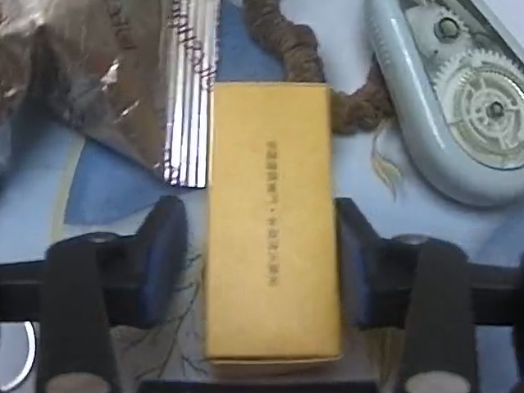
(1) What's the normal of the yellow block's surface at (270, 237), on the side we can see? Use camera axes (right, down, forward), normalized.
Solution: (0.03, -0.34, -0.94)
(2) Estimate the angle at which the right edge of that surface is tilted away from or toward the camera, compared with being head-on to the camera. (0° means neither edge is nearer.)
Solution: 2° away.
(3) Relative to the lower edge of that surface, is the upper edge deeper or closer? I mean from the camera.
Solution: Deeper.
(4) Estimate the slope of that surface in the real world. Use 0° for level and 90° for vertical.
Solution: 1°.
